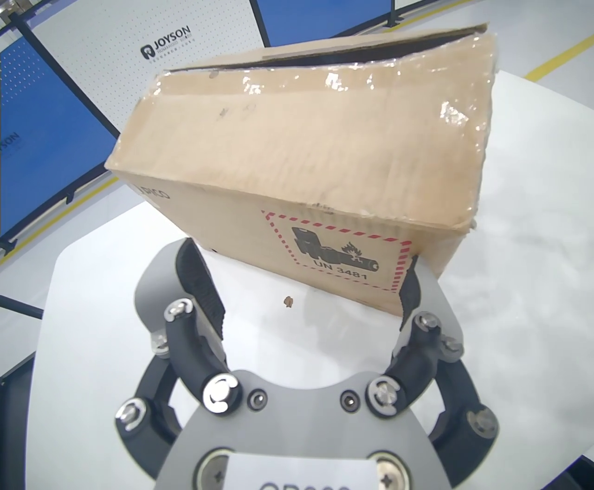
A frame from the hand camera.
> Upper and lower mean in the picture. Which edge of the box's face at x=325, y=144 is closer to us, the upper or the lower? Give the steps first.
Normal (right, down, forward): x=-0.34, y=-0.34, z=-0.88
Result: The lower edge
